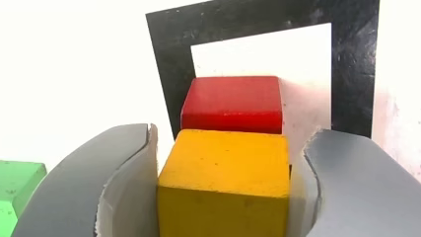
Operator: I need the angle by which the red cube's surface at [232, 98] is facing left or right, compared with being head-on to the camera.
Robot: 2 degrees left
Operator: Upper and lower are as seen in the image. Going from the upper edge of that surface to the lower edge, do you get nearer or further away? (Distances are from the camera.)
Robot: nearer
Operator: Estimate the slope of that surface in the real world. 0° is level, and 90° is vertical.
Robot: 89 degrees
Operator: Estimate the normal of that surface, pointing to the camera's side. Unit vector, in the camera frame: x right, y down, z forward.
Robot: [-0.04, -0.89, -0.46]
